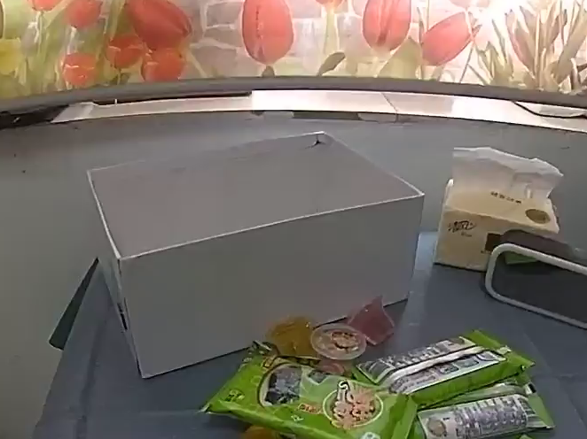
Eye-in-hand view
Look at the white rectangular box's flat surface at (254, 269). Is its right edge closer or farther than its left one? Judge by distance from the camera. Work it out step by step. Normal (right, down, forward): [0.44, 0.41, -0.80]
Result: farther
